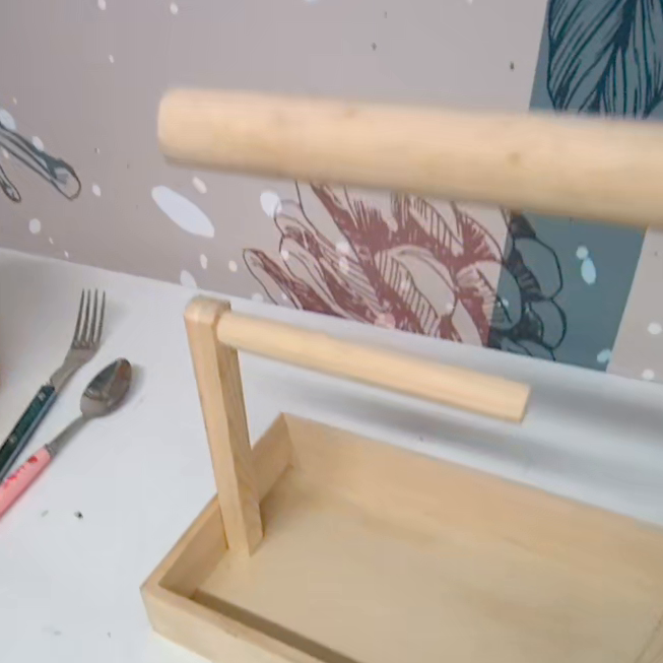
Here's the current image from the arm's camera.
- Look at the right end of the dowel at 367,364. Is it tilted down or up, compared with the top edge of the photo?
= Down
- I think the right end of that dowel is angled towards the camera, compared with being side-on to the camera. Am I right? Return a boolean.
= True
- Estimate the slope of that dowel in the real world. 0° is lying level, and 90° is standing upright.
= 2 deg
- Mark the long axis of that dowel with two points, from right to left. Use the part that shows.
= 525,408 and 216,323
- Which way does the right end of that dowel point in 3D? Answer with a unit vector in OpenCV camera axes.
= x=0.90, y=0.23, z=-0.36
